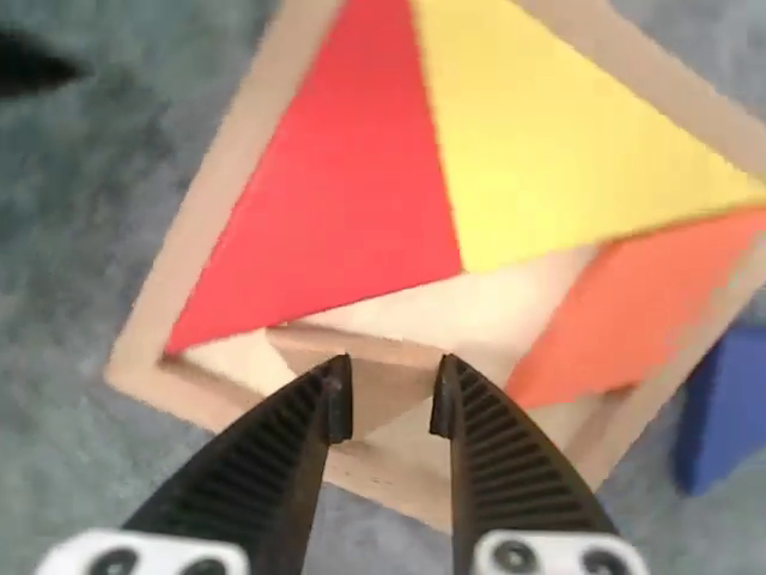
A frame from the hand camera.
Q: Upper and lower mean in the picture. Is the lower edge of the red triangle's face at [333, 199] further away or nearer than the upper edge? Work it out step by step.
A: Normal (right, down, forward): (0.06, 0.34, -0.94)
Result: further away
